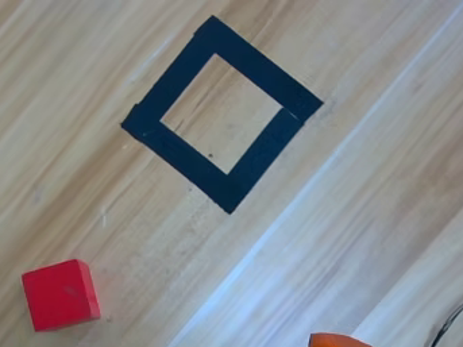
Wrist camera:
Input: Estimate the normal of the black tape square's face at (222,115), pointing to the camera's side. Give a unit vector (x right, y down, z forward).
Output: [0.10, -0.27, -0.96]
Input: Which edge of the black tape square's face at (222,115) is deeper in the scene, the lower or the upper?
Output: upper
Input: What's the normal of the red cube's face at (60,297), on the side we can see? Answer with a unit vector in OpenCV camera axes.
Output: [0.09, -0.27, -0.96]
